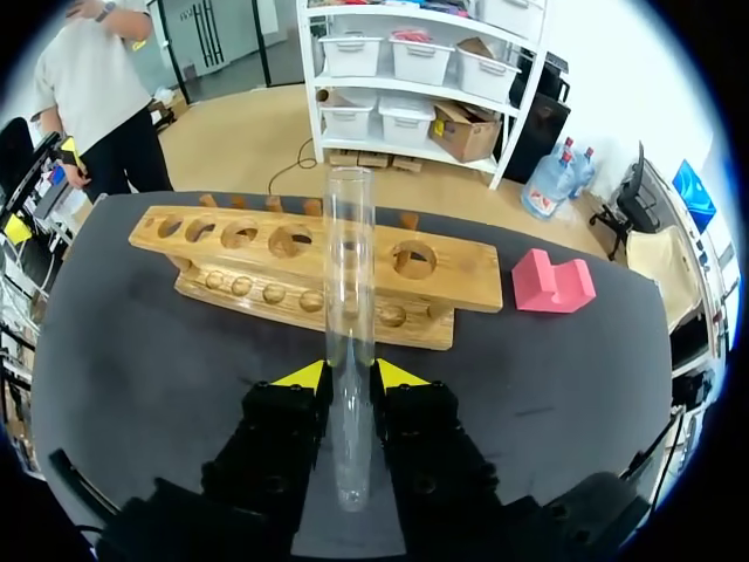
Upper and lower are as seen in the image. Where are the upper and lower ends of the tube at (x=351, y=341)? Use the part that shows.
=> (x=351, y=167) and (x=353, y=511)
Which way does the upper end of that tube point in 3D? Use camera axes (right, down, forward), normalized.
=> x=0.00, y=-1.00, z=-0.04
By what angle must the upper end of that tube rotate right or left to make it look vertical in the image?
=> 0°.
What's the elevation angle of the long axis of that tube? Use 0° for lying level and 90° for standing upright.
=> 30°.
